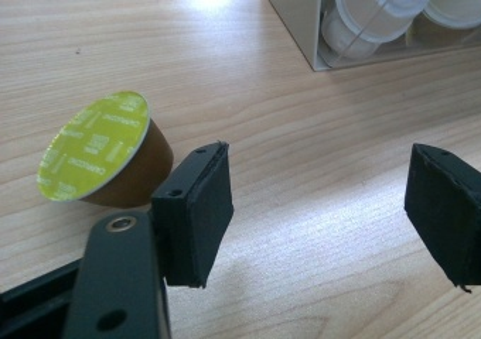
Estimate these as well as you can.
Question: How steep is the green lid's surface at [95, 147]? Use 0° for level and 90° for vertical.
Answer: 19°

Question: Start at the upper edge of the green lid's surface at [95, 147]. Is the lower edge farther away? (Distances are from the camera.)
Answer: nope

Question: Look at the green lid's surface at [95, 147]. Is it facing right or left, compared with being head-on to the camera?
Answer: left

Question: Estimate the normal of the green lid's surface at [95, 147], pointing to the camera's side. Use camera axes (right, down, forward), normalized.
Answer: (-0.37, -0.48, -0.80)

